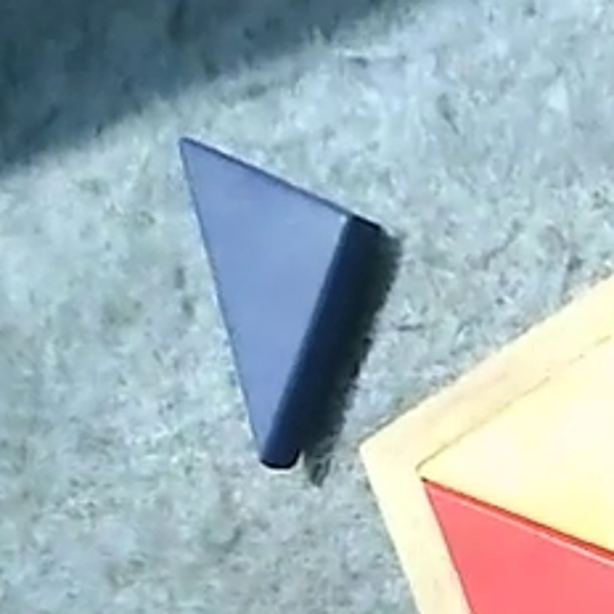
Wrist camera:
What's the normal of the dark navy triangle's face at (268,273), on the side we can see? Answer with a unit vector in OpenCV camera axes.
[-0.70, -0.16, -0.69]
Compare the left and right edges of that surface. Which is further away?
Left.
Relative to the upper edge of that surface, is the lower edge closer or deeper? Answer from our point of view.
Closer.
